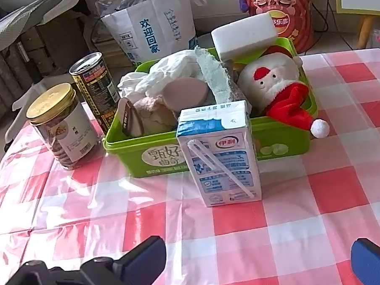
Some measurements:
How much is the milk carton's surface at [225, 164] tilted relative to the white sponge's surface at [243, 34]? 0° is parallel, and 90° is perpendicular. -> 35°
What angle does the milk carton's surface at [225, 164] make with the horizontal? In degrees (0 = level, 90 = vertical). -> 89°
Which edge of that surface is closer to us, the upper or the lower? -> upper
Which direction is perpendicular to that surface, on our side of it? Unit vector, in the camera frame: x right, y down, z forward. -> [-0.07, 0.66, -0.75]
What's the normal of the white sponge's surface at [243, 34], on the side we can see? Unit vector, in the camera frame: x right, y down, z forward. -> [-0.16, 0.10, -0.98]
